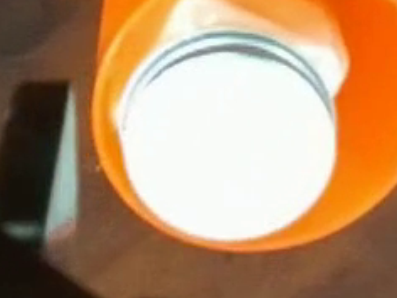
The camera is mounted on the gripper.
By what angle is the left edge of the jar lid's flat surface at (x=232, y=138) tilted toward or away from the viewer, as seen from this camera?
toward by 3°
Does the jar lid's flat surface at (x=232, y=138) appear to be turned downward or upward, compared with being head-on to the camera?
down
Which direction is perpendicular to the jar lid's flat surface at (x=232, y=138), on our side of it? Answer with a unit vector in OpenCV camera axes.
[0.03, 0.43, -0.90]
